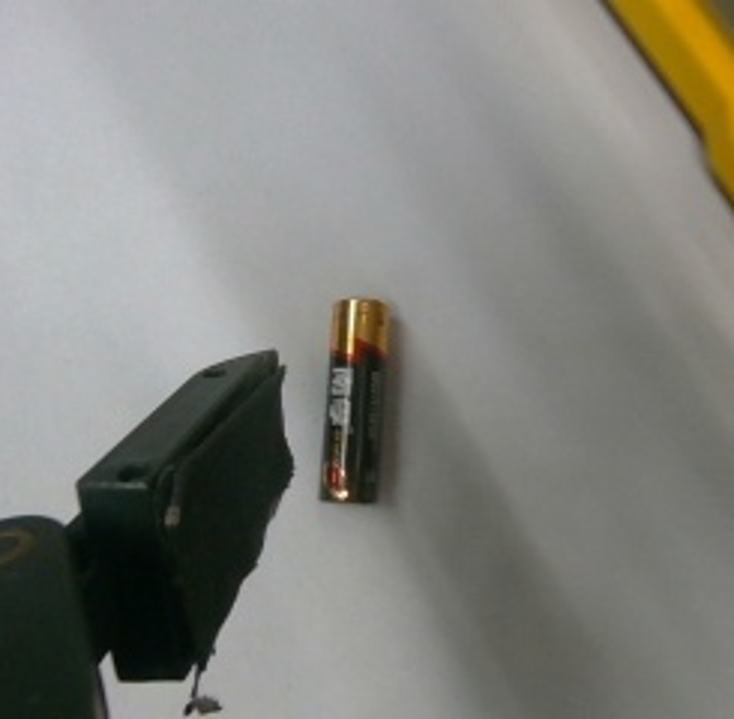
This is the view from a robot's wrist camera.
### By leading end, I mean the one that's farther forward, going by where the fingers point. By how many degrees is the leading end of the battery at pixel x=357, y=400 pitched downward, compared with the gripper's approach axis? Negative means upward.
-62

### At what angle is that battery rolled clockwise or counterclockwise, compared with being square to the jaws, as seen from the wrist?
CW by 2 degrees

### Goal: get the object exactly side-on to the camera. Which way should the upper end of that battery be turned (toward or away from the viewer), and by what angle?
Turn it toward the viewer by 6 degrees

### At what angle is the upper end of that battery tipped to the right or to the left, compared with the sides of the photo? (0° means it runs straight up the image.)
Right by 4 degrees

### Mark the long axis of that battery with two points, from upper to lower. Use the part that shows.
x=364, y=299 and x=350, y=502

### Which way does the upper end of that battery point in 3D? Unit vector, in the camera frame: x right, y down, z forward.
(0.06, -0.98, 0.17)

